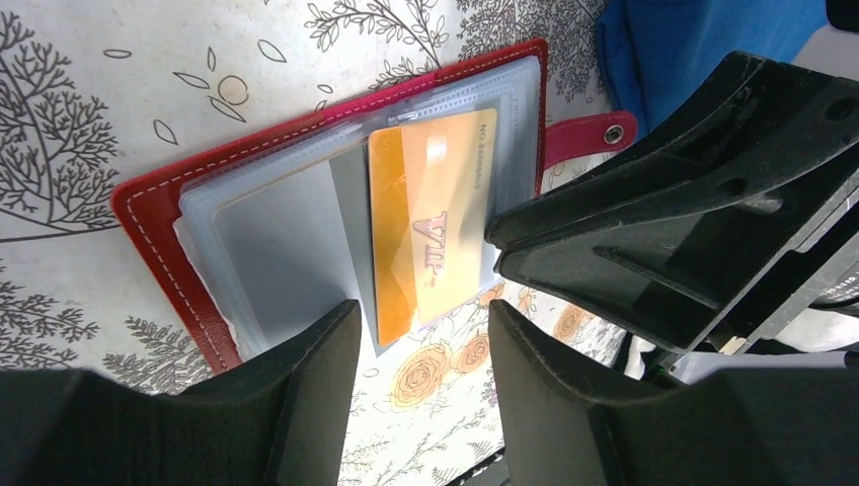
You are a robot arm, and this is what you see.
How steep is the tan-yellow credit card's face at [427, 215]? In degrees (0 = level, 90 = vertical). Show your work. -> Normal (right, down, forward): (0.64, 0.41, -0.65)
Up: (0.64, 0.40, -0.65)
Result: 1°
